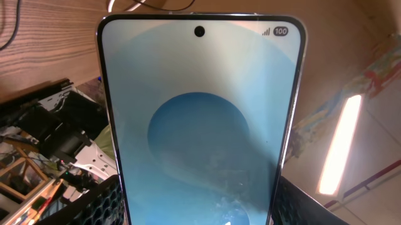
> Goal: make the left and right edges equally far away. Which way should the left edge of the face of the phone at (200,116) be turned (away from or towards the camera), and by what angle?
0°
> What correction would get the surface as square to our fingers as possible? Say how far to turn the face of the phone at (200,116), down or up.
turn it down by 7°
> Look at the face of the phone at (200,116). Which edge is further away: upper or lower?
lower
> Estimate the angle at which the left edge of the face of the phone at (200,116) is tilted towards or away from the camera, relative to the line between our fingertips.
0°
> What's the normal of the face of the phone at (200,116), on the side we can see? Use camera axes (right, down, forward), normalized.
(-0.01, 0.33, -0.95)
